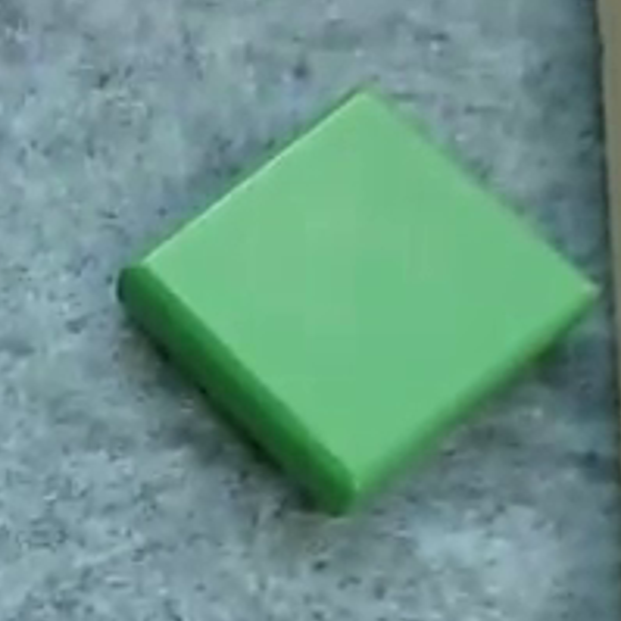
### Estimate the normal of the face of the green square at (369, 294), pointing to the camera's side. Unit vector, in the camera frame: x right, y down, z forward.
[0.19, -0.45, -0.87]

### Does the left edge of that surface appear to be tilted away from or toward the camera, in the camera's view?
toward

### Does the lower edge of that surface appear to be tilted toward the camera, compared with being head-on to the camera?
yes

